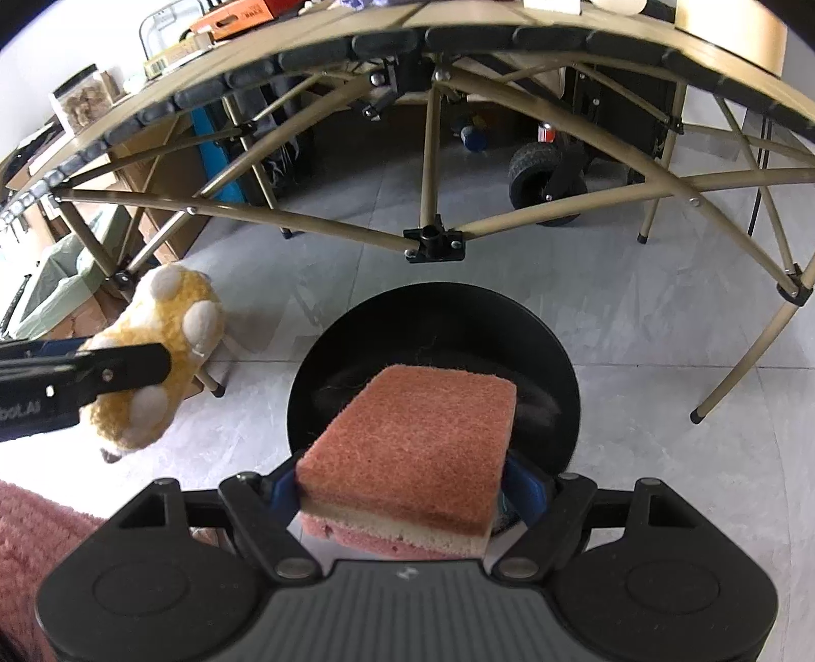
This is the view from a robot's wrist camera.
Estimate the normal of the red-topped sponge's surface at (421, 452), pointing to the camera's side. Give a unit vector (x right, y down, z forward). x=0.00, y=-0.91, z=-0.40
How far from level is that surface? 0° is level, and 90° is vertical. 31 degrees
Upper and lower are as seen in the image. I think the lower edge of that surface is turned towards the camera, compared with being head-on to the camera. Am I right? yes
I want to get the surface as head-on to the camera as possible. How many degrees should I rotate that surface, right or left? turn it 2 degrees left
